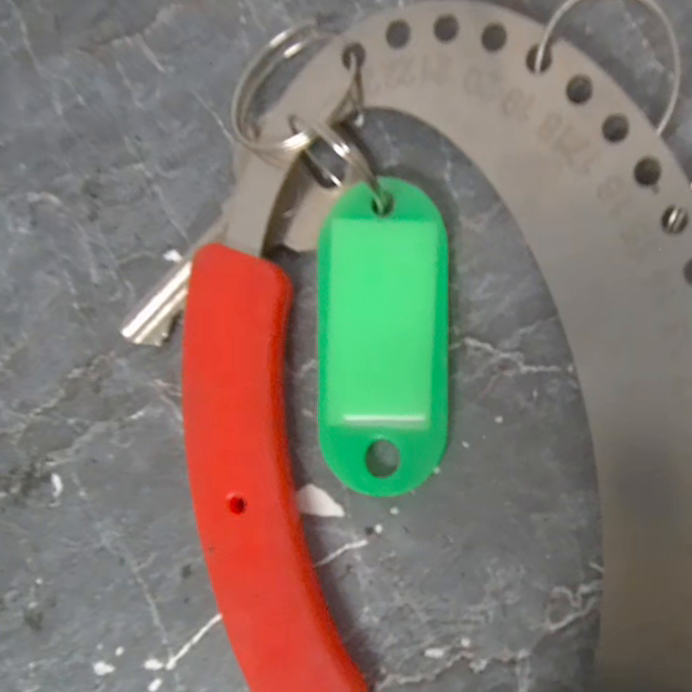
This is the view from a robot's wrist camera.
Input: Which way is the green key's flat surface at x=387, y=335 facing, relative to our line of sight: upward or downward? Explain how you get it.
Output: Normal (right, down, forward): [-0.31, -0.17, -0.93]
Result: Up.
